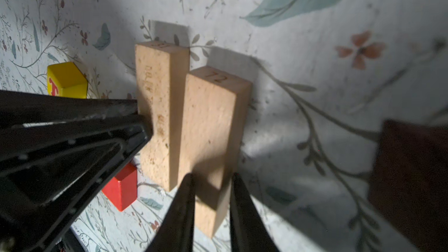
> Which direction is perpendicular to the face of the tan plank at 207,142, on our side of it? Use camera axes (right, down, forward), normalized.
x=-0.49, y=0.41, z=-0.77
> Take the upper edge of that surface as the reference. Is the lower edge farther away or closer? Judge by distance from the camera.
farther away
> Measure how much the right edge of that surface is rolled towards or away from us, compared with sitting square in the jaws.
towards by 33 degrees
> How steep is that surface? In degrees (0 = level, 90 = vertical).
2 degrees
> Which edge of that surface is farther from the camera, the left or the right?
left
